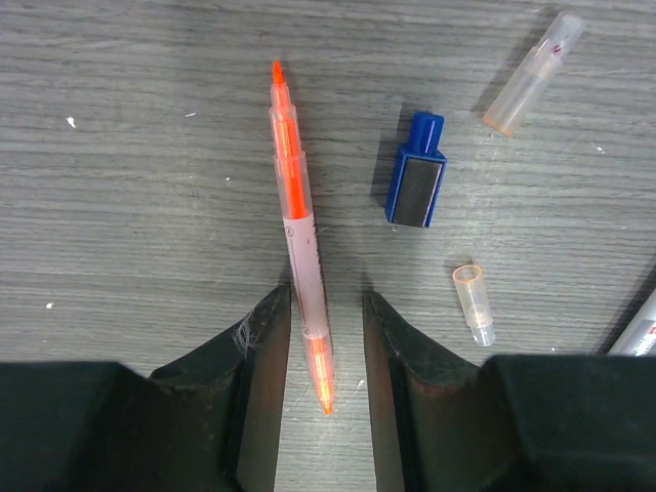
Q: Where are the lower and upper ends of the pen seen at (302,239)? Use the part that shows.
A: (329,413) and (275,60)
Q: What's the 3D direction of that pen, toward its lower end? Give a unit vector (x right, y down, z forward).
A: [0.11, 0.90, 0.43]
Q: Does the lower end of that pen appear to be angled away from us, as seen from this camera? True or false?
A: True.
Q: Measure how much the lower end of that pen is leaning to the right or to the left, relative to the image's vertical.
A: Right by 9 degrees.
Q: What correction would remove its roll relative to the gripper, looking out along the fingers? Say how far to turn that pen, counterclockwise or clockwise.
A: Turn it CW by 8 degrees.
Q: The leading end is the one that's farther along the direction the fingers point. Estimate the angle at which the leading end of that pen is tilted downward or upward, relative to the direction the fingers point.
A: Up by 65 degrees.
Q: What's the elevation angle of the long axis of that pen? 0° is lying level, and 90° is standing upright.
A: 1 degree.
